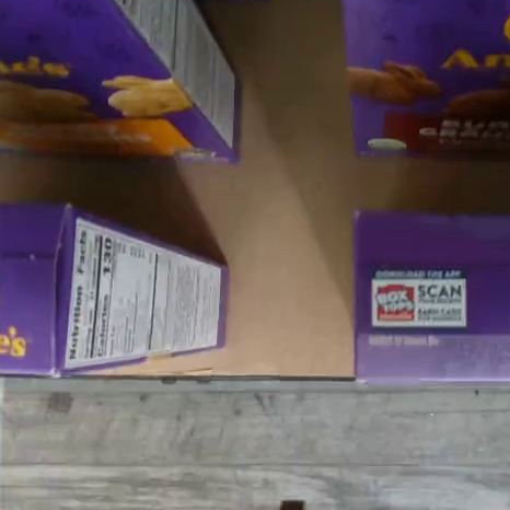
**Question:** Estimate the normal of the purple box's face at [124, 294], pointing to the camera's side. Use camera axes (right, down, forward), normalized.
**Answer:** x=0.98, y=0.04, z=-0.18

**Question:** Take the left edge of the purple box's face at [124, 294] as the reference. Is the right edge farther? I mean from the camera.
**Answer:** yes

